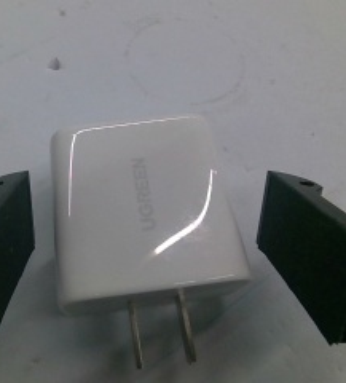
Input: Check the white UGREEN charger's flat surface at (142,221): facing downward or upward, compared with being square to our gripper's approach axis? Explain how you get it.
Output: Normal (right, down, forward): (0.14, -0.42, -0.90)
Fingers: (-0.15, -0.30, 0.94)
Result: Upward
